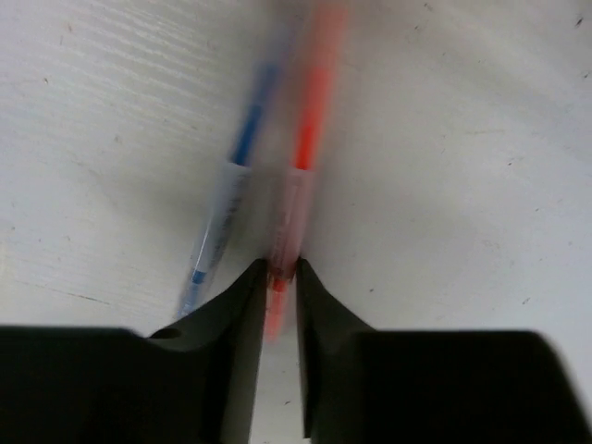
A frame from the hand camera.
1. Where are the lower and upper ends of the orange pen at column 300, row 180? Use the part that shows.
column 267, row 338 and column 336, row 4
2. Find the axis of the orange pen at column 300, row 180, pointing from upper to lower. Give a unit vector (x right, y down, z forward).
[-0.17, 0.80, 0.57]
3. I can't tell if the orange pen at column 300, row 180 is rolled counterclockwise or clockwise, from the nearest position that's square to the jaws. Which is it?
CW.
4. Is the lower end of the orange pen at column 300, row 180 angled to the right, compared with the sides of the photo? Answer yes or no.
No.
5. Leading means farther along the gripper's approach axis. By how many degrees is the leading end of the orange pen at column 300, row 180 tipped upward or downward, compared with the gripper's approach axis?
75° up.
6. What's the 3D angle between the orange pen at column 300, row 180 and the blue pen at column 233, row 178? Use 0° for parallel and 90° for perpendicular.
12°.
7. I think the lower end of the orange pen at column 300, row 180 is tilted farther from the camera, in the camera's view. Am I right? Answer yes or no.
Yes.
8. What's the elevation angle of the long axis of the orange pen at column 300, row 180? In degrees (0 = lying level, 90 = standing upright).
0°.
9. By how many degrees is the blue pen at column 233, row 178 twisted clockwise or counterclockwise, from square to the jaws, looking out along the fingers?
22° CW.
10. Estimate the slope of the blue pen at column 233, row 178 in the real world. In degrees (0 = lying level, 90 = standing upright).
0°.
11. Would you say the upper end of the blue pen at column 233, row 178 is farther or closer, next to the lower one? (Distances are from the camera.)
Closer.
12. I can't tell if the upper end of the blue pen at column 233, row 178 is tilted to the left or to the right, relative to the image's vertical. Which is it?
Right.
